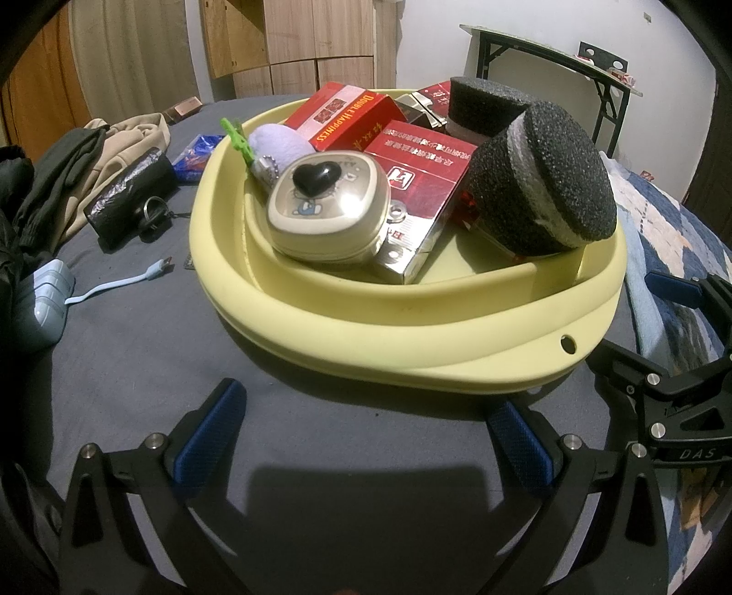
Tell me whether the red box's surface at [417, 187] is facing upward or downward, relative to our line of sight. Up.
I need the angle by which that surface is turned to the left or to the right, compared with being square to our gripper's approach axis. Left by 15°.
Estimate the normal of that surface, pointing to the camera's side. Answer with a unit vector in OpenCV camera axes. [-0.19, -0.31, -0.93]
